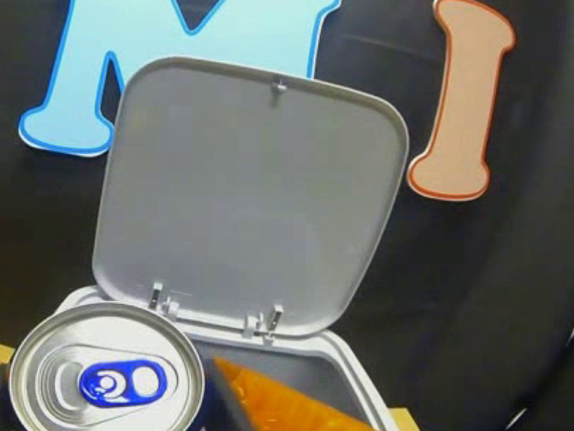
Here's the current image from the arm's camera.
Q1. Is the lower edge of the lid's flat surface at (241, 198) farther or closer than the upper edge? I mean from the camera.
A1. farther

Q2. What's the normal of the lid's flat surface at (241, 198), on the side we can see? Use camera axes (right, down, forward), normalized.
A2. (0.14, 0.33, -0.93)

